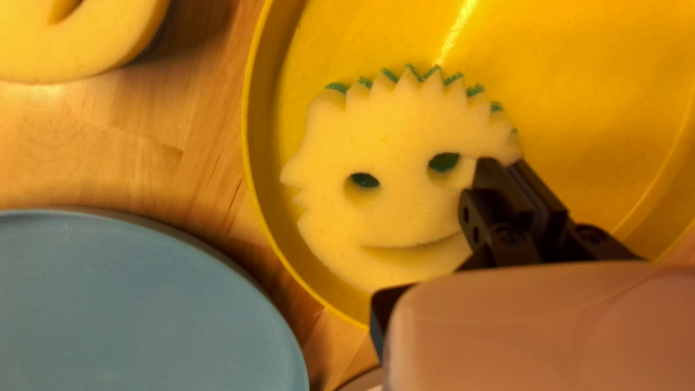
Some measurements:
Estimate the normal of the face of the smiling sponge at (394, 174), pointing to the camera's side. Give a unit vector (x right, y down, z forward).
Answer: x=-0.07, y=0.42, z=-0.90
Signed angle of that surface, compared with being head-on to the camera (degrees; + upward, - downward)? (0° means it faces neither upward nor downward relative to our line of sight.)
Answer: -22
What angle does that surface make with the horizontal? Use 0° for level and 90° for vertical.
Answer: 10 degrees
